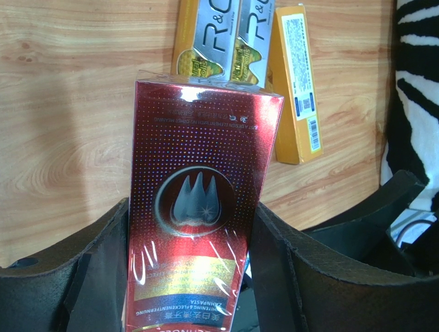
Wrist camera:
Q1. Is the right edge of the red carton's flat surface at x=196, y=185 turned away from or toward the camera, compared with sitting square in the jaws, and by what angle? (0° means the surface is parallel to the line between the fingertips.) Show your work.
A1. Normal (right, down, forward): [0.19, 0.39, -0.90]
Line between the fingertips: [1.00, 0.01, 0.08]
Result: 7° away from the camera

